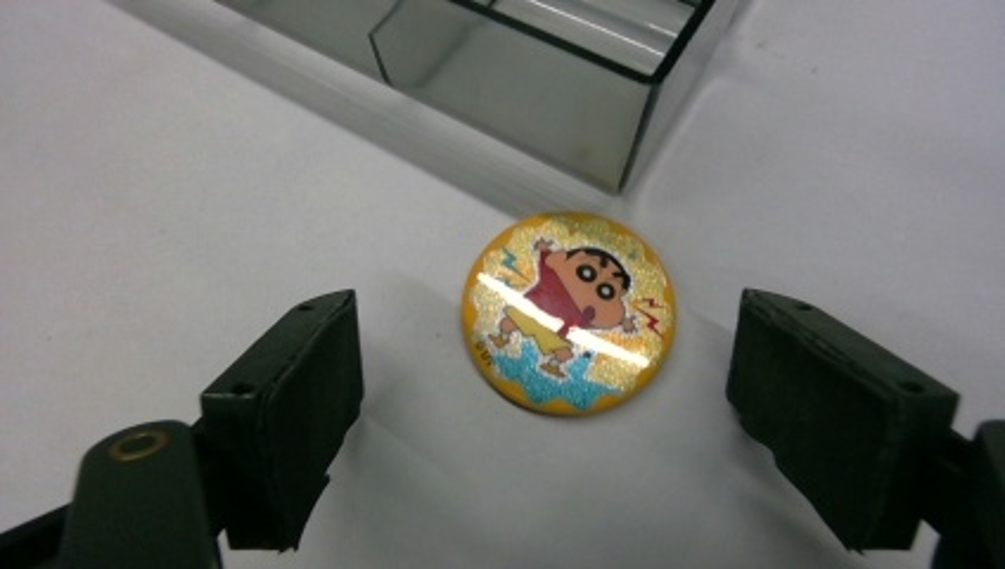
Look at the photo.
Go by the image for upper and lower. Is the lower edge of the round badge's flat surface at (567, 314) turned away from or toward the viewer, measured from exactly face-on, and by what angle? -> 16 deg toward.
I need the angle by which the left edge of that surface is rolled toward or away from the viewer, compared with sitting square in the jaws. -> 5 deg away.
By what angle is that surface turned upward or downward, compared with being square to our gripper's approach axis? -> 37 deg up.
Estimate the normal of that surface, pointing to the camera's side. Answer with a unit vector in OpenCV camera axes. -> (-0.08, -0.33, -0.94)
